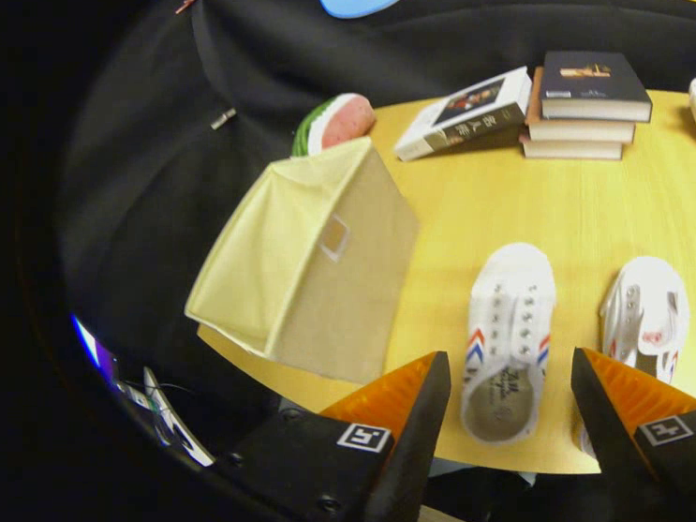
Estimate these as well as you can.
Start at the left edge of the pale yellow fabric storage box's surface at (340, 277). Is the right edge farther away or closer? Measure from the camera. Farther away.
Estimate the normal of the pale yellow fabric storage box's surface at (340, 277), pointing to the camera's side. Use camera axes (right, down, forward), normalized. [0.79, 0.03, -0.61]
